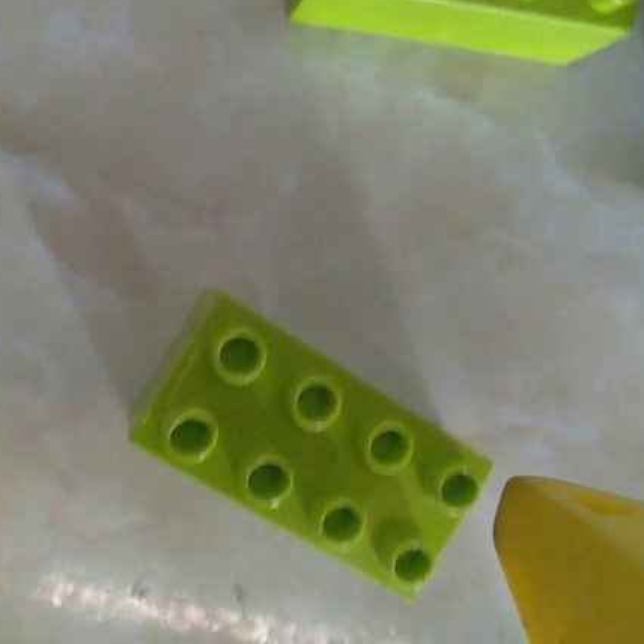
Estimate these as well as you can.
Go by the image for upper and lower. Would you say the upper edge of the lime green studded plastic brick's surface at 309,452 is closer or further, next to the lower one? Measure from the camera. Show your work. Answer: Normal (right, down, forward): (0.32, 0.10, -0.94)
Result: Closer
